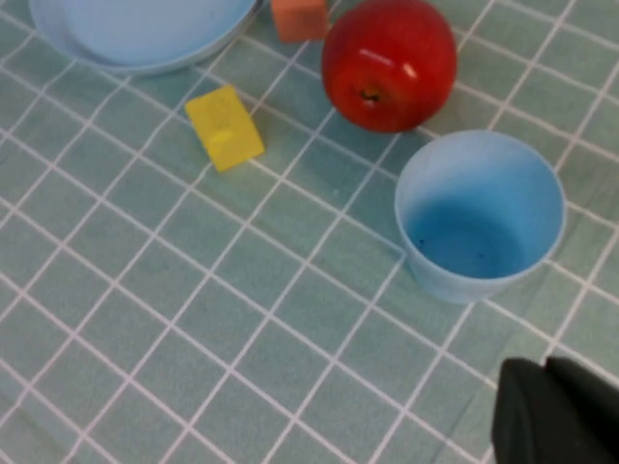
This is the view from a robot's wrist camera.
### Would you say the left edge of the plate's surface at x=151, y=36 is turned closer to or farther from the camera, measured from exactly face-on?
Farther

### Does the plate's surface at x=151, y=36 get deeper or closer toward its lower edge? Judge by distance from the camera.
Closer

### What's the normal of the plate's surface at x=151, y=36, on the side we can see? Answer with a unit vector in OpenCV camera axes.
x=-0.13, y=-0.33, z=-0.93

